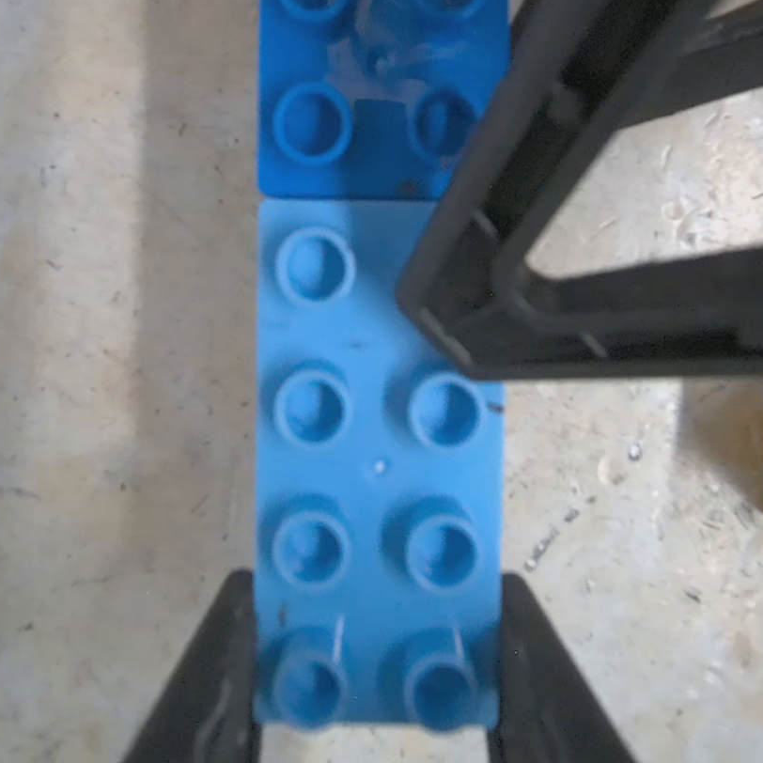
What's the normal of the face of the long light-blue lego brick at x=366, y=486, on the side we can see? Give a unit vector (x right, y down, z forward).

x=-0.04, y=0.23, z=-0.97

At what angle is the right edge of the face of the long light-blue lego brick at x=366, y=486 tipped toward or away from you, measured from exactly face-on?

4° toward

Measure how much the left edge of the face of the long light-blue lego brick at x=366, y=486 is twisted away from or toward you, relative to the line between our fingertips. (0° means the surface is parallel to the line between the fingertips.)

4° away

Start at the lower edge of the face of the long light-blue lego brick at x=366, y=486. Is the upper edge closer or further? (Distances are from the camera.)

closer

